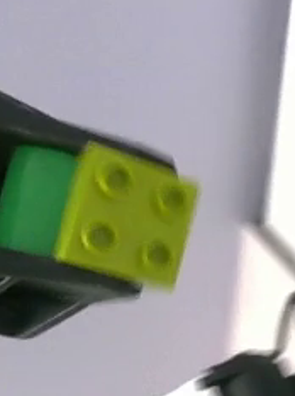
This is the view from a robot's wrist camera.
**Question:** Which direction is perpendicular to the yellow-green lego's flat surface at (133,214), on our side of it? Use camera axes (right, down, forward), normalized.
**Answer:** (0.24, -0.12, -0.96)

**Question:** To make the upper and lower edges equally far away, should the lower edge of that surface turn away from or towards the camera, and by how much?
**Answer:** turn it 5 degrees away from the camera

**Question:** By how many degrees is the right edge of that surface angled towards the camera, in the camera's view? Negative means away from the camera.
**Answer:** -13

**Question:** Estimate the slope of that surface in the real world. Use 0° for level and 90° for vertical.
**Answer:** 90 degrees

